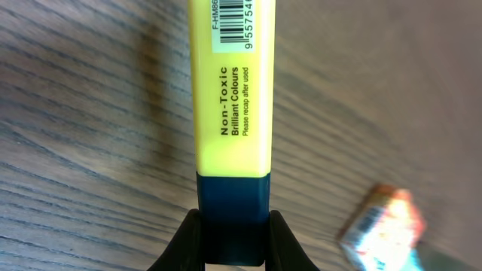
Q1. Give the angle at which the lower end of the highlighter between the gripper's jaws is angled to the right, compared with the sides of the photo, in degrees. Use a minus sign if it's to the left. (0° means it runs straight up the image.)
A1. 2

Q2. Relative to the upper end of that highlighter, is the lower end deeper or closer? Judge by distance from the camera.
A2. Deeper

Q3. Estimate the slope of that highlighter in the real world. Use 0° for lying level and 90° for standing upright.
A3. 3 degrees

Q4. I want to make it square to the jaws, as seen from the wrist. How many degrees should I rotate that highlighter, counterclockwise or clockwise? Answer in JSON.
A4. {"turn": "CW", "degrees": 2}

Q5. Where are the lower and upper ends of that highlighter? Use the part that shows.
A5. (238, 265) and (231, 0)

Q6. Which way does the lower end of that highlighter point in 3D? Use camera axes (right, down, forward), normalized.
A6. (0.02, 0.97, 0.24)

